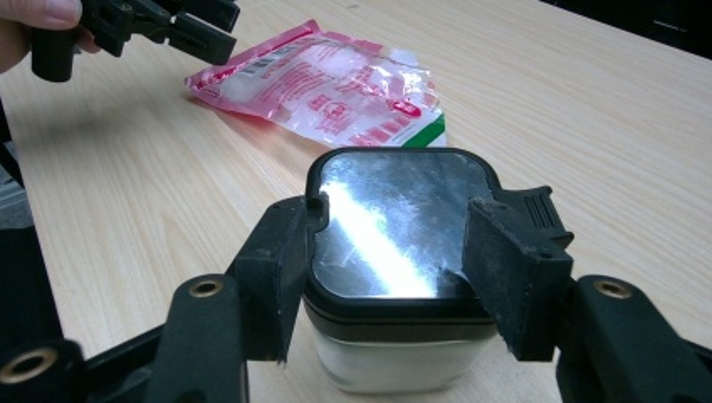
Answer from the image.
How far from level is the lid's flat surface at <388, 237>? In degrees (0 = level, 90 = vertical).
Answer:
0°.
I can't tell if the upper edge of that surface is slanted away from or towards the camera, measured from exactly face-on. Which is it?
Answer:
Away.
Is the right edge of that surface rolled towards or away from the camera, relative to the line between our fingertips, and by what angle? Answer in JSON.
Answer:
{"direction": "none", "degrees": 0}
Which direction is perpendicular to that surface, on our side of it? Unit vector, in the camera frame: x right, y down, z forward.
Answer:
(0.01, -0.66, -0.75)
